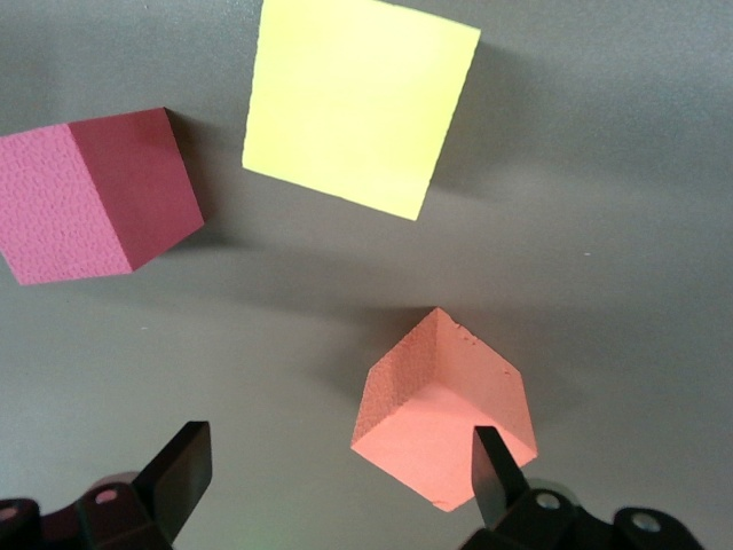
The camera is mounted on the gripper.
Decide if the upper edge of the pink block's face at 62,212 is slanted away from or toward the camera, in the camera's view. Toward.
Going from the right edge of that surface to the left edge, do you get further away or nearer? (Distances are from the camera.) Further away.
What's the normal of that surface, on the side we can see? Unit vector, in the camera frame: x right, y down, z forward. [-0.17, 0.43, -0.89]
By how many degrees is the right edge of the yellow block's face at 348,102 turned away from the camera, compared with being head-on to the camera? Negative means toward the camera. -11
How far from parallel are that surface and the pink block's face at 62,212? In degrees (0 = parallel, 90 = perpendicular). 1 degree.
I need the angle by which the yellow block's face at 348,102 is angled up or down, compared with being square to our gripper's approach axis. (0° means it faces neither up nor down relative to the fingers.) 22 degrees down.
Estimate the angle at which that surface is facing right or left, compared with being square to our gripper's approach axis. 10 degrees left.
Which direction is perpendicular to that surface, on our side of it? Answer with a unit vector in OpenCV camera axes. [-0.16, 0.45, -0.88]
